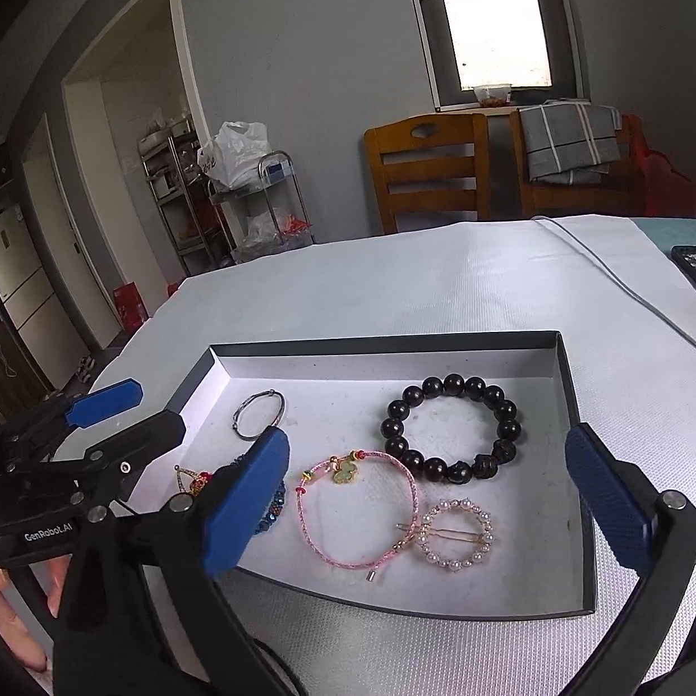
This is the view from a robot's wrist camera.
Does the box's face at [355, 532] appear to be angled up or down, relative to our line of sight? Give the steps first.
Normal (right, down, forward): (-0.30, -0.75, -0.59)
Result: Up.
